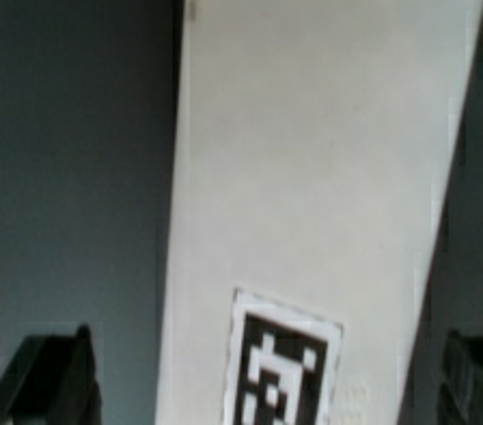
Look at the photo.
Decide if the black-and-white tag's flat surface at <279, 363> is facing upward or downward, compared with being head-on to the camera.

Downward.

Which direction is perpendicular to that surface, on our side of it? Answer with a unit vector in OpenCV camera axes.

[-0.09, 0.31, -0.95]

